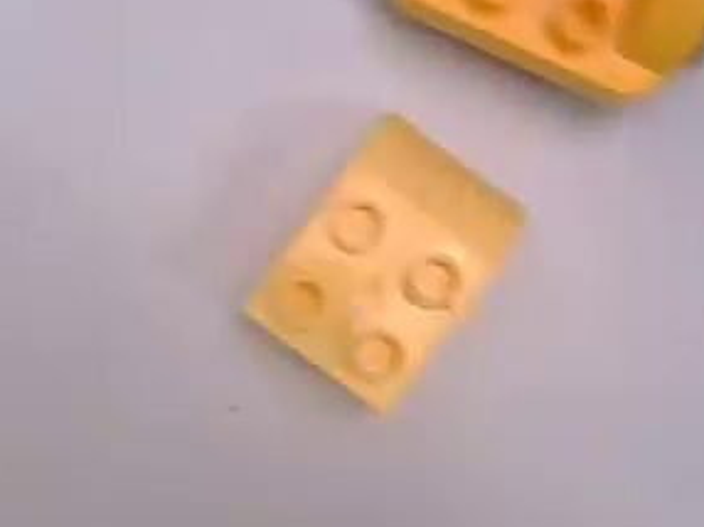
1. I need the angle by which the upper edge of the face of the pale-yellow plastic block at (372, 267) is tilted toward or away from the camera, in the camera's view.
4° away
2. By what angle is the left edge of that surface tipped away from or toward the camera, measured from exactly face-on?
5° toward
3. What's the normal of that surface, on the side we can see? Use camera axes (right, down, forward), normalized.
(0.06, -0.08, -0.99)
